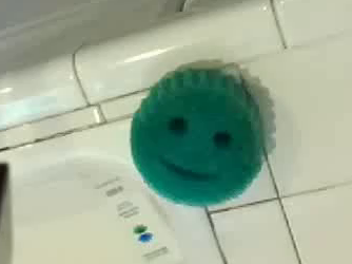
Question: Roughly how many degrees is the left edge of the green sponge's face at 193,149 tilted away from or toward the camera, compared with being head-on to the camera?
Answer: 3 degrees away

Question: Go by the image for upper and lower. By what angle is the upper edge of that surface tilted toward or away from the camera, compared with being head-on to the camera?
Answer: 19 degrees toward

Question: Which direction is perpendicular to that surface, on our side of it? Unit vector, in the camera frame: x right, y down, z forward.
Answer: (-0.06, 0.30, -0.95)

